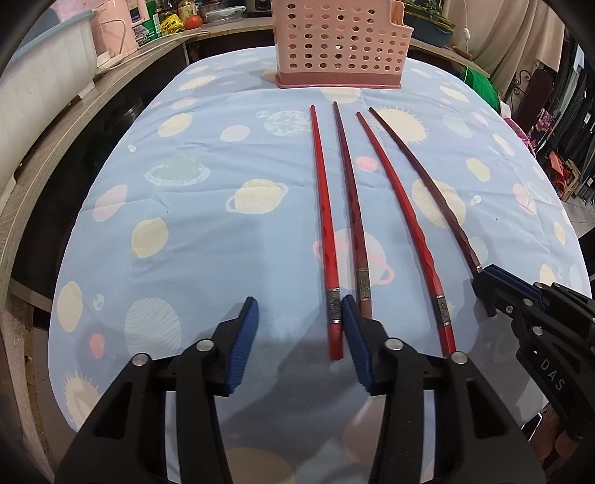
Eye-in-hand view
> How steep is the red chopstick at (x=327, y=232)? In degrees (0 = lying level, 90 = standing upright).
1°.
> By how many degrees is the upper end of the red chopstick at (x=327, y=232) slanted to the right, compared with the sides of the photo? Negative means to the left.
-5
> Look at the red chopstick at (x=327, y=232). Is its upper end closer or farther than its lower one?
Farther.
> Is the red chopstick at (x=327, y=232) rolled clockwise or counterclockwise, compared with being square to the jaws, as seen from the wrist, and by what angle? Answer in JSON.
{"direction": "CCW", "degrees": 2}
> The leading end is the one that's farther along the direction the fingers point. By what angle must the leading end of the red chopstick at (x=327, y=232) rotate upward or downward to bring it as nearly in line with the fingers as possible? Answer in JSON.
{"turn": "down", "degrees": 47}
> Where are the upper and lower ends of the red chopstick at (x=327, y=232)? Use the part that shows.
(x=312, y=105) and (x=336, y=360)
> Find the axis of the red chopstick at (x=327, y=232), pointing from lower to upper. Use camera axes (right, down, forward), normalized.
(-0.02, -0.88, 0.47)
